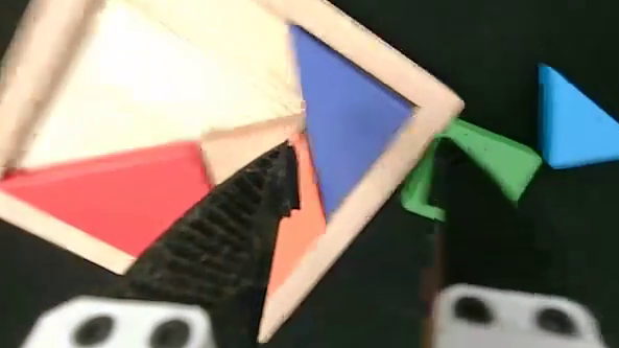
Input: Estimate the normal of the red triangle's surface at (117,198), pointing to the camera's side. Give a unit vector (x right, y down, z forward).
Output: x=0.02, y=0.52, z=-0.85
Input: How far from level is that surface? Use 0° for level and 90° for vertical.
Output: 2 degrees
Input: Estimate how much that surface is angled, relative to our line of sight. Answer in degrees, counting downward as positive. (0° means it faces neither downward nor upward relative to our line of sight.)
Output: 35
